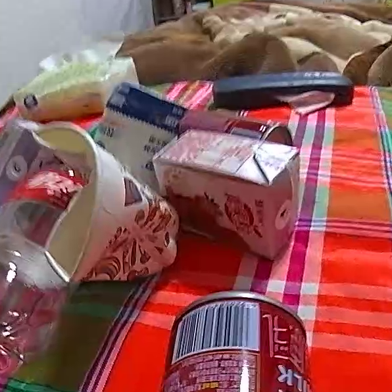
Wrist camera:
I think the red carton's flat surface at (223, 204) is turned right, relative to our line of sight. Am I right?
no
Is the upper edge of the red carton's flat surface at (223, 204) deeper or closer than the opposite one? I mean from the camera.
closer
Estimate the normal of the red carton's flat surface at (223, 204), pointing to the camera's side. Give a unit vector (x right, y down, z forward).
[-0.56, 0.53, -0.63]
